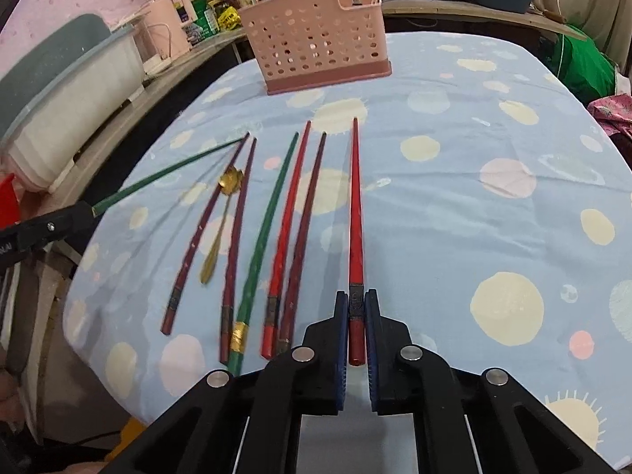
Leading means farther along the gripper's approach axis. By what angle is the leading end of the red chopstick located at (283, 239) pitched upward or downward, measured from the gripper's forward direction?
Upward by 39°.
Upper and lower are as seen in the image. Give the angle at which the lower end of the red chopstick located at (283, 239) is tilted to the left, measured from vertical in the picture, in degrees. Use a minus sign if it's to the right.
10
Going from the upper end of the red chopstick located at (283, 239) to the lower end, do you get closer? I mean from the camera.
Yes.
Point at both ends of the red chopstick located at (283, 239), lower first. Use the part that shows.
(267, 359) and (309, 120)
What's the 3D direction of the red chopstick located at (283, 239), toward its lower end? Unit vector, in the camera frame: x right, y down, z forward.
x=-0.08, y=0.82, z=-0.57
